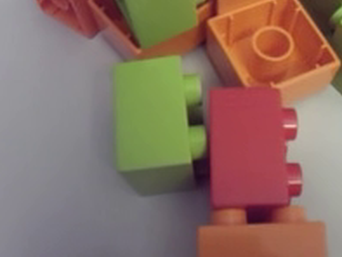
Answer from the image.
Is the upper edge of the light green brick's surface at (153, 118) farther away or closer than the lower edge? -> Farther away.
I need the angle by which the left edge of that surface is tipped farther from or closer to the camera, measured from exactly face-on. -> Farther from the camera by 11°.
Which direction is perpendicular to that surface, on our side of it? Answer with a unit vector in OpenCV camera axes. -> x=-0.13, y=-0.35, z=-0.93
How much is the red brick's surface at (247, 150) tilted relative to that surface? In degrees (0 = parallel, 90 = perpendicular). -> 0°.
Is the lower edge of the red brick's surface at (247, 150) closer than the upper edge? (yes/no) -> Yes.
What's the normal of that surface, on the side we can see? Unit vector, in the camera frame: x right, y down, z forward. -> x=-0.12, y=-0.35, z=-0.93
